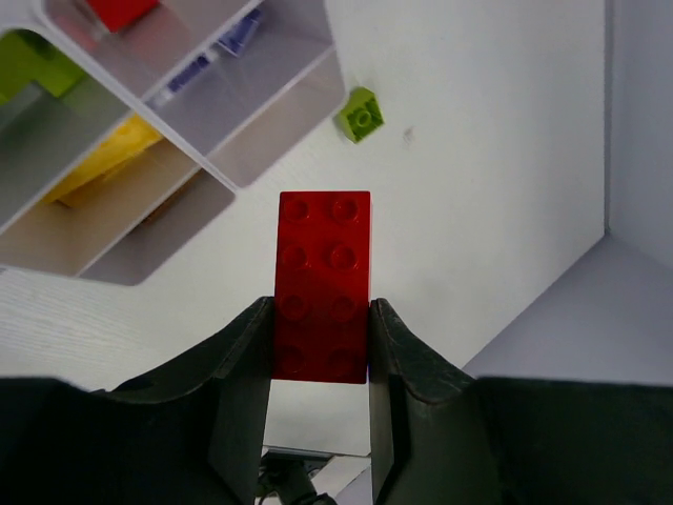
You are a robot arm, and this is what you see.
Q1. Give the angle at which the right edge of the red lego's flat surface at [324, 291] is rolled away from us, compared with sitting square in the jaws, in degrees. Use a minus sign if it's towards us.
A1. -1

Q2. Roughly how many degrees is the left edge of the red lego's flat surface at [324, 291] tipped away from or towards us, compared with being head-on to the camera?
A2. Away from us by 2 degrees

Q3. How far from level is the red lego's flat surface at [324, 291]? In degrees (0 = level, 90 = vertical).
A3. 54 degrees

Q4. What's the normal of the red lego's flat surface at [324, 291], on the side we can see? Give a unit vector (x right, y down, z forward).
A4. [-0.01, -0.10, -0.99]

